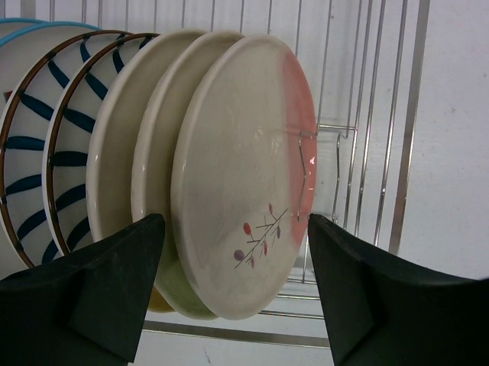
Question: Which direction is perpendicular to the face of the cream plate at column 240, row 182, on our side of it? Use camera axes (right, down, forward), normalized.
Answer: [0.83, 0.12, -0.54]

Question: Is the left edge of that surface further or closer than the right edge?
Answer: Closer.

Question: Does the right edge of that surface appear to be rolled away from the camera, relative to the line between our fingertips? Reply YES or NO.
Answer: YES

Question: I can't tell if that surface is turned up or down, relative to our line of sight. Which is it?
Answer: Down.

